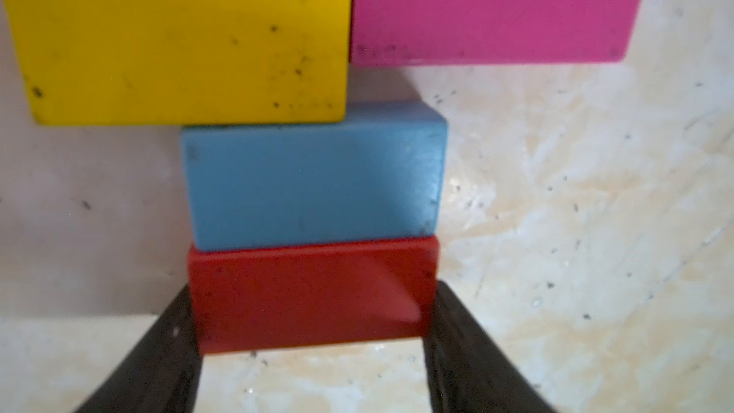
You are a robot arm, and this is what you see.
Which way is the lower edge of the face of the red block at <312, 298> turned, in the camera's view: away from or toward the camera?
Away
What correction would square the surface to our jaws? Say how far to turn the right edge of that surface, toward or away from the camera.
Turn it toward the camera by 4°
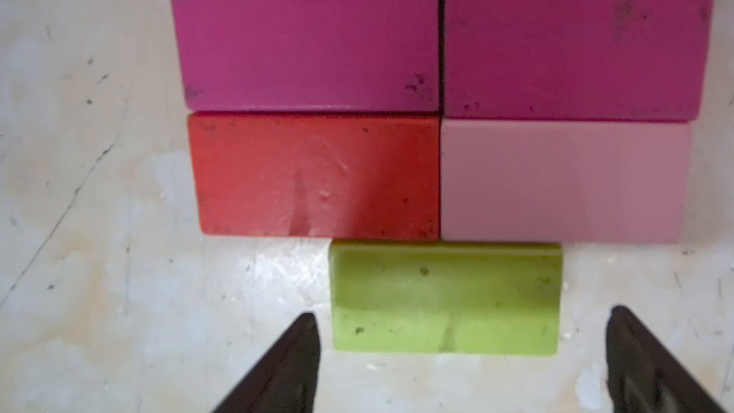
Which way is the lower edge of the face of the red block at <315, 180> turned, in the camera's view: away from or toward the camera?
Away
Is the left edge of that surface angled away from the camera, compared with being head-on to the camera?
Yep
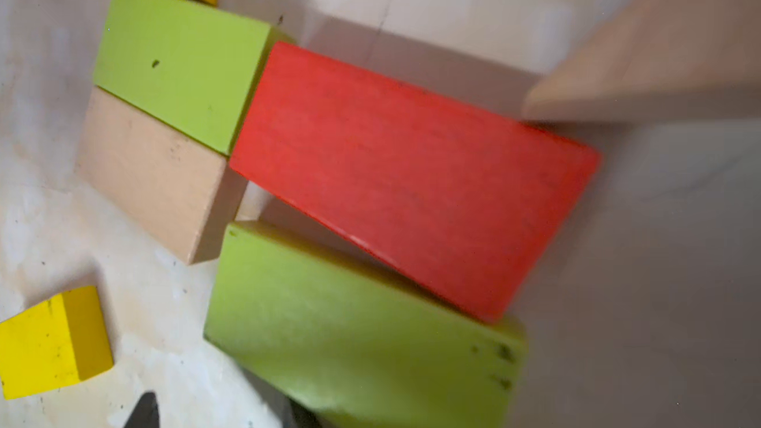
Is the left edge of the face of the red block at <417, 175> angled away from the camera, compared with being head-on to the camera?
Yep
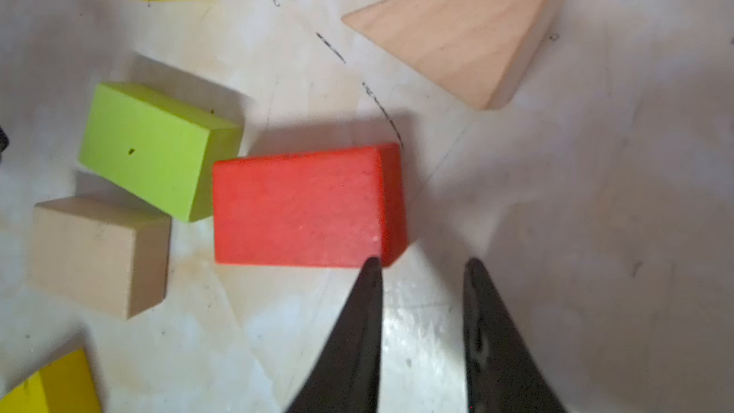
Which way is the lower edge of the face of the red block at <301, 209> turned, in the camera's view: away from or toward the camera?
Away
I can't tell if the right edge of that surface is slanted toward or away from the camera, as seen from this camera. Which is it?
Toward
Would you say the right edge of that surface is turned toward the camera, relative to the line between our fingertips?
Yep
